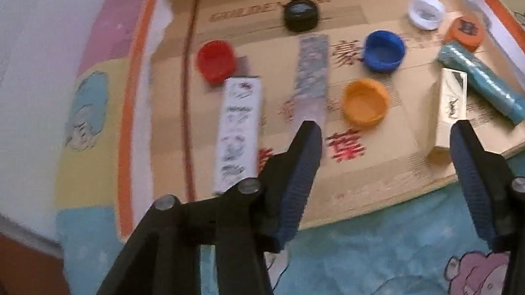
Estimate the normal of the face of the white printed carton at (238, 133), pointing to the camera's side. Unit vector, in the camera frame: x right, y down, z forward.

(-0.16, -0.33, -0.93)

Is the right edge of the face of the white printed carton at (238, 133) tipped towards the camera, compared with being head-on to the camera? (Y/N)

Y

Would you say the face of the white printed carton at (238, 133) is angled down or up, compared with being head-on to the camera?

Up.

